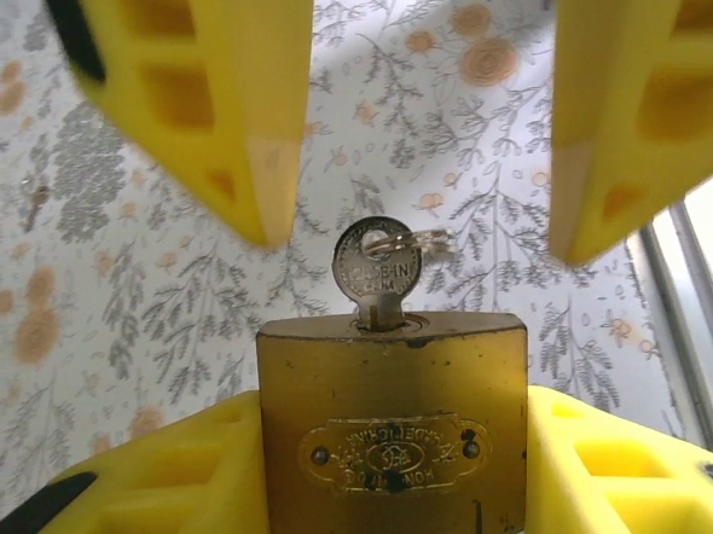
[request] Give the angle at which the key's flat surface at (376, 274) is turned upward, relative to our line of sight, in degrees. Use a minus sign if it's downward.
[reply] -9
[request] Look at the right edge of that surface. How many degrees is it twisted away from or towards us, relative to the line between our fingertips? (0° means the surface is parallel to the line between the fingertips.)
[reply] away from us by 5 degrees
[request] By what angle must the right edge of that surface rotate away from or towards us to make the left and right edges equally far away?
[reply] turn it towards us by 3 degrees
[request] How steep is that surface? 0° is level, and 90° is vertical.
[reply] 33 degrees
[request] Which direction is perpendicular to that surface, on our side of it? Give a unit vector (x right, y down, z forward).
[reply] (0.00, 0.14, -0.99)
